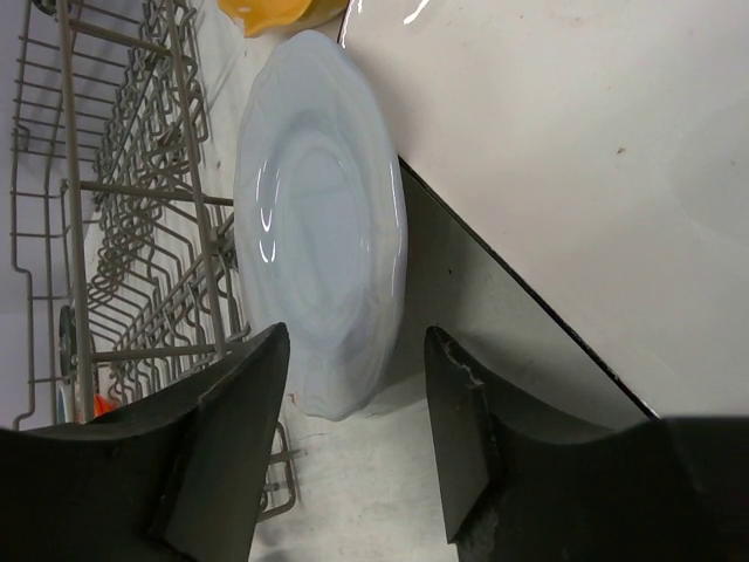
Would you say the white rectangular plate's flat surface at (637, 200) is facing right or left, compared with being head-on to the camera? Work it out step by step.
Normal (right, down, forward): (-0.75, 0.02, -0.66)
Result: Left

